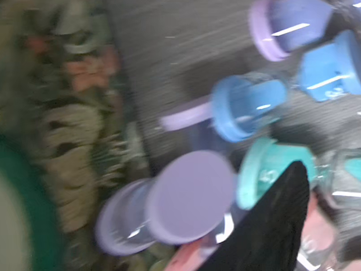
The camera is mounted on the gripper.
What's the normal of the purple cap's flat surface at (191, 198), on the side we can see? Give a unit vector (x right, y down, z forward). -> [0.18, -0.17, -0.97]
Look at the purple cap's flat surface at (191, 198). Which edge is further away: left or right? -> right
